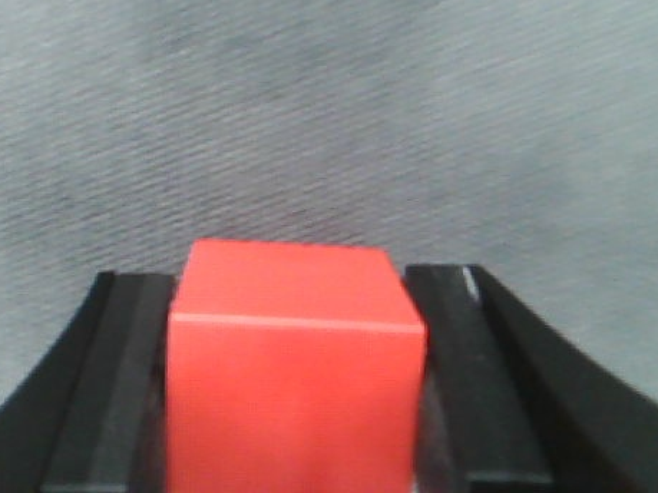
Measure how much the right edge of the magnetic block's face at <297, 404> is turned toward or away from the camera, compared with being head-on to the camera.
away by 2°

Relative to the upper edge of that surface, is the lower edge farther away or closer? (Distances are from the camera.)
farther away

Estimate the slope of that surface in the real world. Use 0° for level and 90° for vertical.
4°

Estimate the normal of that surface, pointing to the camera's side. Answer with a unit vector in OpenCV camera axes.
(0.07, 0.34, -0.94)

